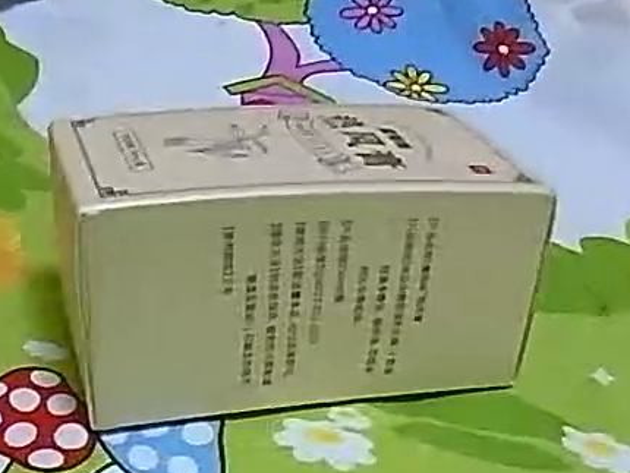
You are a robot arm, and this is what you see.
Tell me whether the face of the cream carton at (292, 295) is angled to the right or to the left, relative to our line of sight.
right
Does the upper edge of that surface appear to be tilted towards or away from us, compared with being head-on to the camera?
towards
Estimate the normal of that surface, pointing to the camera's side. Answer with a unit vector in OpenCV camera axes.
[0.31, 0.42, -0.85]
